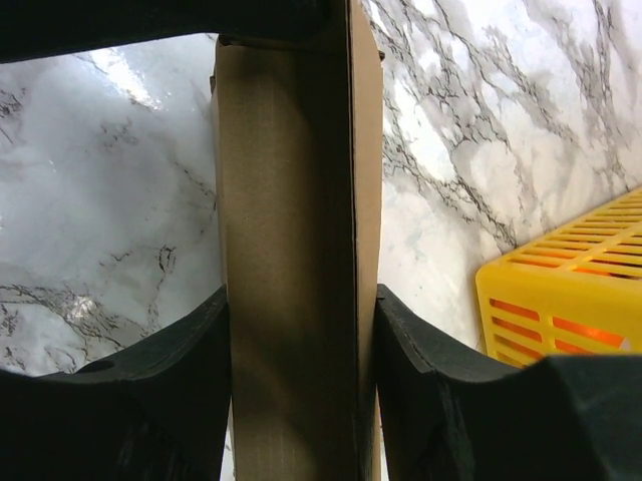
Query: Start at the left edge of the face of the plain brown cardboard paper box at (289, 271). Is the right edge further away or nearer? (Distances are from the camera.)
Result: Nearer
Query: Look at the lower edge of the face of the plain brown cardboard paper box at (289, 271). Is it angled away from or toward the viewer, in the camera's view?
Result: Away from the viewer
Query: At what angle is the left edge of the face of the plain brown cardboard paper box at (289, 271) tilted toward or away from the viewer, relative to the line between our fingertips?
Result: 5 degrees away from the viewer
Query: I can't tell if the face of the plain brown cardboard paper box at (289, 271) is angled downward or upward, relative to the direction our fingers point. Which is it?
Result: Upward
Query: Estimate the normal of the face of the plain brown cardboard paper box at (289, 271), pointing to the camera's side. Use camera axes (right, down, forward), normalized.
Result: (-0.10, 0.19, -0.98)
